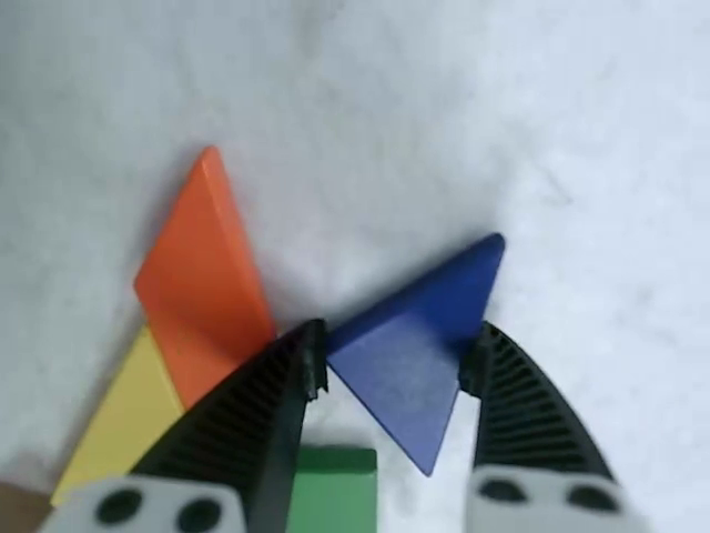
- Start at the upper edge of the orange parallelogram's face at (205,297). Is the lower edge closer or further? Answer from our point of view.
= further
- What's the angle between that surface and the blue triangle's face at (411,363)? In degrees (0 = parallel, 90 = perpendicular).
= 5 deg
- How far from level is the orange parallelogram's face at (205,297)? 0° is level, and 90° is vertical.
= 1 deg
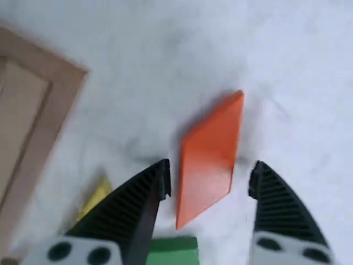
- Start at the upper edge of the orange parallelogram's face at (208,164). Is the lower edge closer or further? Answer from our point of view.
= further
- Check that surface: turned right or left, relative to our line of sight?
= right
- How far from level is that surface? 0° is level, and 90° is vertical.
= 7 deg
